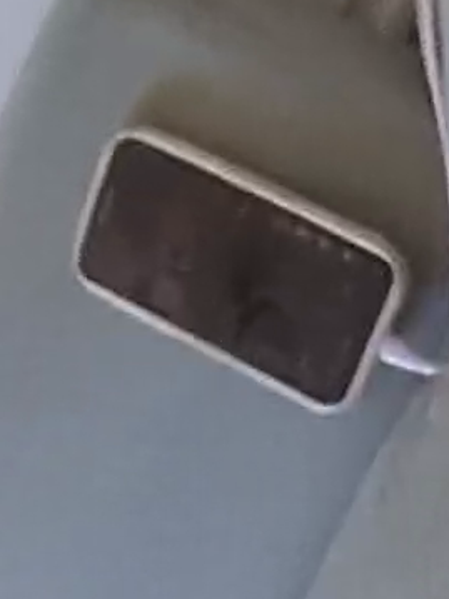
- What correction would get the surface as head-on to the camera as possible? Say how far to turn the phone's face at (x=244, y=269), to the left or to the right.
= Turn it 28 deg right.
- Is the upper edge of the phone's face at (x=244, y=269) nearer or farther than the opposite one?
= Nearer.
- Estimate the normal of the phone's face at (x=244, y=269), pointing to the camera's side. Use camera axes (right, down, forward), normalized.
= [-0.47, 0.19, -0.86]
